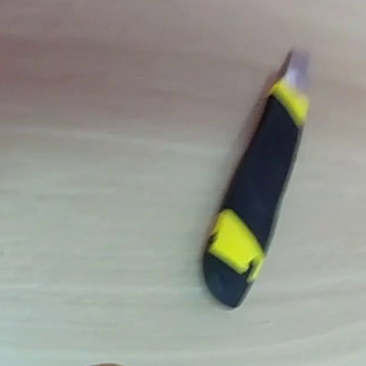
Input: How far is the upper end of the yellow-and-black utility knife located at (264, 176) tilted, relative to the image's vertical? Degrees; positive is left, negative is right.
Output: -19
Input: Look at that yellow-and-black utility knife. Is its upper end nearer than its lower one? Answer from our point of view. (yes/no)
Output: No.
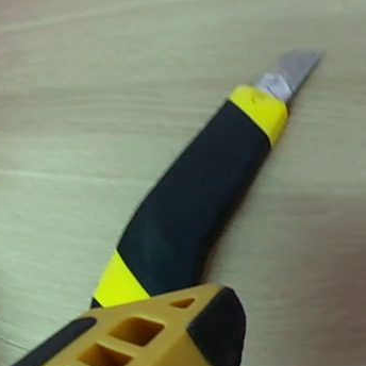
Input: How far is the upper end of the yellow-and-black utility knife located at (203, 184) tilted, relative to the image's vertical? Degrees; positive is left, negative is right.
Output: -36
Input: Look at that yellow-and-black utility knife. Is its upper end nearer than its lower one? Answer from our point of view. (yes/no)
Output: No.
